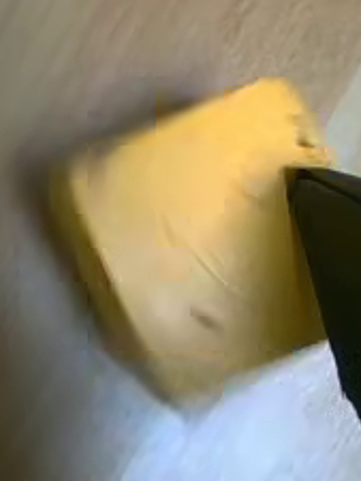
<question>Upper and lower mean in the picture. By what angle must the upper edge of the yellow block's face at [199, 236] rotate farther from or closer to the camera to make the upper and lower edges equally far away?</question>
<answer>turn it 2° closer to the camera</answer>
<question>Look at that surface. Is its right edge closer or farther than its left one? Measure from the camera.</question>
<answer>farther</answer>
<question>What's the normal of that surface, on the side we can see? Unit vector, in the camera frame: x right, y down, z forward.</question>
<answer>x=0.23, y=-0.03, z=-0.97</answer>
